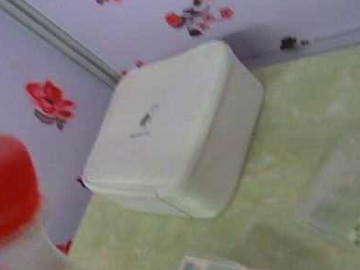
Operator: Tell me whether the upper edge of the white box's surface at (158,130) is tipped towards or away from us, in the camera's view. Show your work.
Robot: Normal (right, down, forward): x=-0.65, y=-0.48, z=-0.59
Result: Away from us
